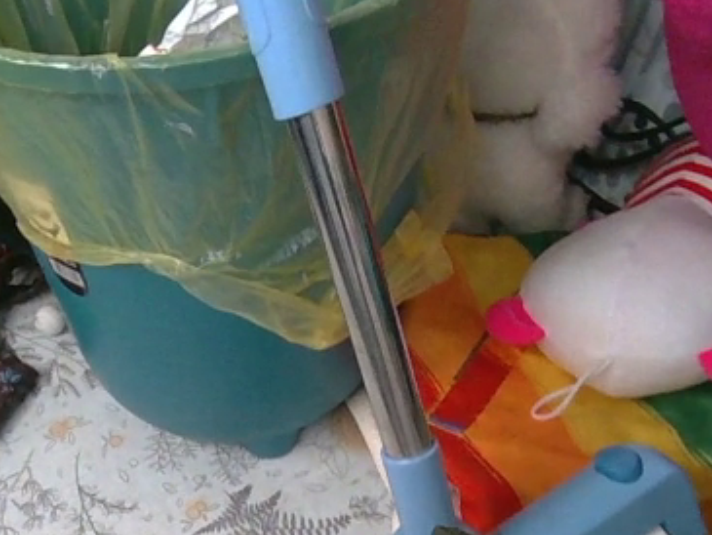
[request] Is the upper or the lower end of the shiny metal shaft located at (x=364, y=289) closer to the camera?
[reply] Upper.
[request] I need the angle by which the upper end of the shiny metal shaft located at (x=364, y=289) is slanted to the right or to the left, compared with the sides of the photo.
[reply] 15 degrees left.
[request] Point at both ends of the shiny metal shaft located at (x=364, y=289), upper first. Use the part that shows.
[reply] (x=314, y=111) and (x=409, y=457)
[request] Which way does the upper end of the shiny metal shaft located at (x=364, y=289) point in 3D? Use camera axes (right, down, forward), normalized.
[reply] (-0.27, -0.91, -0.32)
